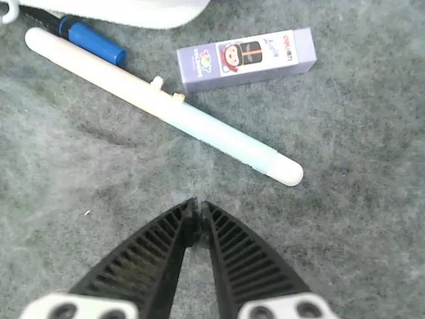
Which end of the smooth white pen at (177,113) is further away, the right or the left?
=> Left.
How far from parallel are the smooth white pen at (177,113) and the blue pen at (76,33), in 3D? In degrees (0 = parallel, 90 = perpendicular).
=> 1°.
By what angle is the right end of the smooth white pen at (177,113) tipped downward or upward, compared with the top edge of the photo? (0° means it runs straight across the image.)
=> Down by 28°.
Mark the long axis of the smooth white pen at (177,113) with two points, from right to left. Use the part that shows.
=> (302,178) and (25,34)
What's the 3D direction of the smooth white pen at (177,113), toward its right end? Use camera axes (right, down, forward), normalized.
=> x=0.88, y=0.47, z=-0.10
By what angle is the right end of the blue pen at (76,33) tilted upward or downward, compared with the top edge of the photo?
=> Down by 26°.
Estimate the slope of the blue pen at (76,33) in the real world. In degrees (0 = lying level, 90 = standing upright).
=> 0°.
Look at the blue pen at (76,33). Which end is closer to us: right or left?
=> Right.
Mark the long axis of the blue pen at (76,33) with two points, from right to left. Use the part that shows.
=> (125,58) and (20,6)
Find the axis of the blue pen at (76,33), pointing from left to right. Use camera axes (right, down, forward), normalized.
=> x=0.89, y=0.46, z=-0.09
